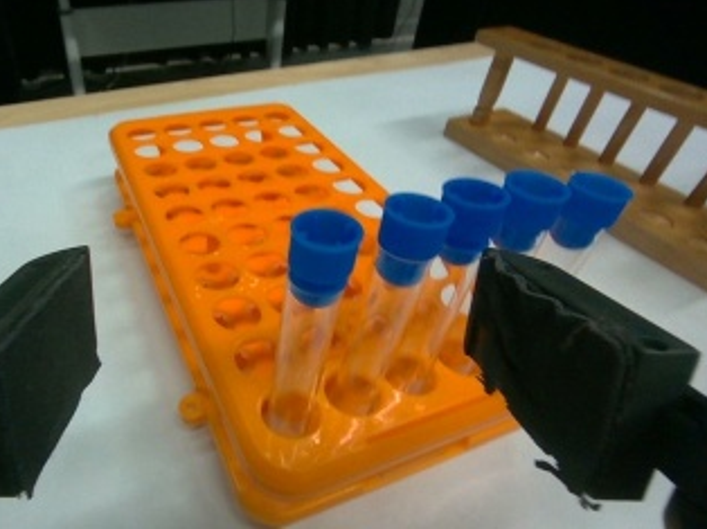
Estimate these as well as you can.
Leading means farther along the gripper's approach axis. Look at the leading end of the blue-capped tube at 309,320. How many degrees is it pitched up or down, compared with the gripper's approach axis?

down by 64°

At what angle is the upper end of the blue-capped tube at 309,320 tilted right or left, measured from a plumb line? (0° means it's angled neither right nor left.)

right by 1°

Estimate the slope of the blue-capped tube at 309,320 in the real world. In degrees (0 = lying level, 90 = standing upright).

87°

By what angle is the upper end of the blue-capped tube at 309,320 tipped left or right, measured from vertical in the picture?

right by 12°

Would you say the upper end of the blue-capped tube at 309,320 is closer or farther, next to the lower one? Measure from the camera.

closer

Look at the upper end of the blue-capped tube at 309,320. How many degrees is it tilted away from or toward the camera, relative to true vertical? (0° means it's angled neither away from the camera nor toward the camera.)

toward by 3°

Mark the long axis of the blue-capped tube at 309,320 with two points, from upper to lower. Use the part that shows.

333,210 and 284,434

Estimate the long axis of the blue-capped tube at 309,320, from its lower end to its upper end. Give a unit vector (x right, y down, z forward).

[0.20, -0.72, -0.66]

